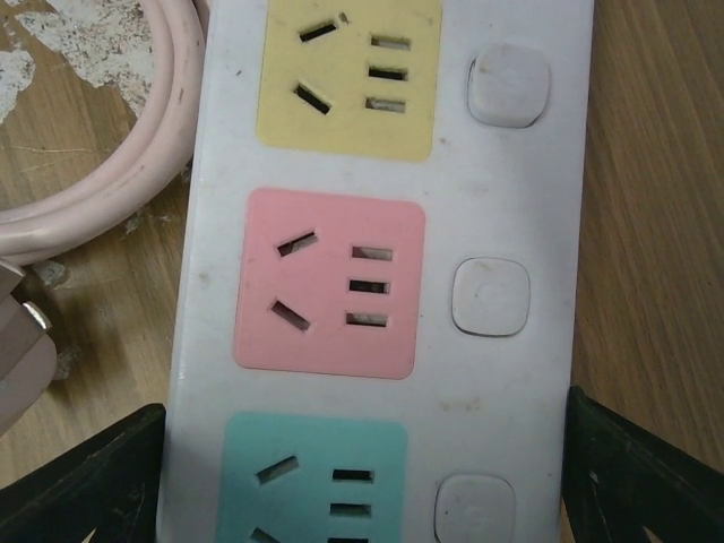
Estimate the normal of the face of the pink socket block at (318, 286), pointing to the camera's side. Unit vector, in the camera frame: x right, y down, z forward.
x=0.08, y=-0.06, z=-1.00
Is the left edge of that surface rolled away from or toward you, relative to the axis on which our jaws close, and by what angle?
toward by 5°
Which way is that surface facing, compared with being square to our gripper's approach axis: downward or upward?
up
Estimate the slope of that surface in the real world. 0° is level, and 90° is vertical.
2°
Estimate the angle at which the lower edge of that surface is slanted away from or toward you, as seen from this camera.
toward by 2°
